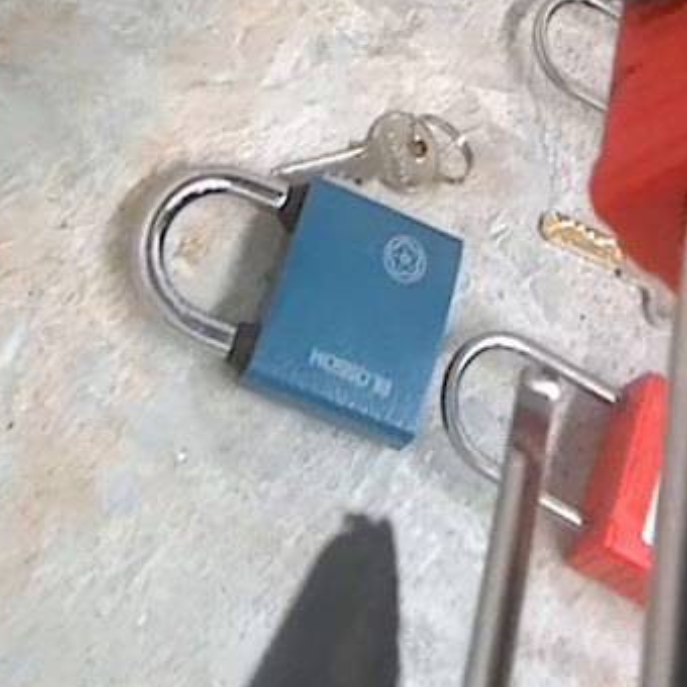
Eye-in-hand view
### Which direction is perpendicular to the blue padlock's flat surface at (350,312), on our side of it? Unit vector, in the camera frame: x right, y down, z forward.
x=0.29, y=-0.23, z=-0.93

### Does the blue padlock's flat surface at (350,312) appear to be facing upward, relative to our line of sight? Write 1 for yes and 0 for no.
1

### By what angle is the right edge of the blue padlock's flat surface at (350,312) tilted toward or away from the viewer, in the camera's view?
away by 17°

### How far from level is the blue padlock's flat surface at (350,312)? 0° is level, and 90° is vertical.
1°

